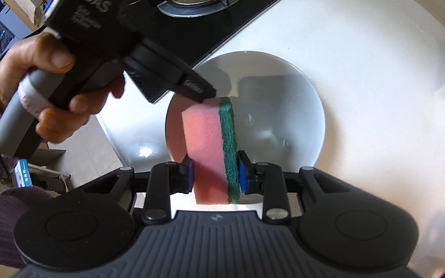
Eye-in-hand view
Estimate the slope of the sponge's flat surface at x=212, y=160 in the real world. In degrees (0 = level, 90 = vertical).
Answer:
25°.
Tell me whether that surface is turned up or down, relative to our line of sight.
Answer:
Down.
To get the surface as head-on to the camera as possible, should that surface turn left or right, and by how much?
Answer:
Turn it right by 6°.
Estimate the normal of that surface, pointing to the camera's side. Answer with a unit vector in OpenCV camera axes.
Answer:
[-0.05, 0.16, -0.99]
